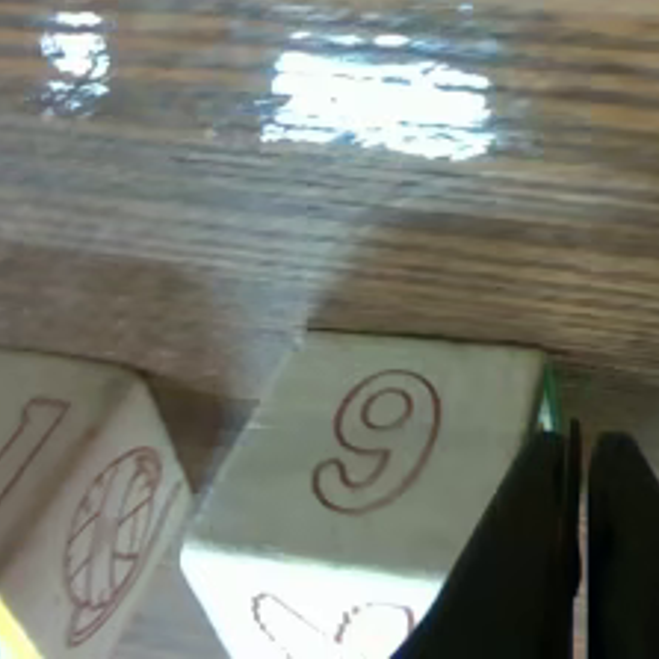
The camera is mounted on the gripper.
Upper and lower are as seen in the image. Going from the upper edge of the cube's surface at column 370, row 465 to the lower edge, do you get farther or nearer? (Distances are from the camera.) nearer
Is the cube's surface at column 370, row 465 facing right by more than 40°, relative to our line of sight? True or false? false
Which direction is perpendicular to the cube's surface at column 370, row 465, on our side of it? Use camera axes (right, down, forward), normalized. [-0.26, -0.68, -0.69]
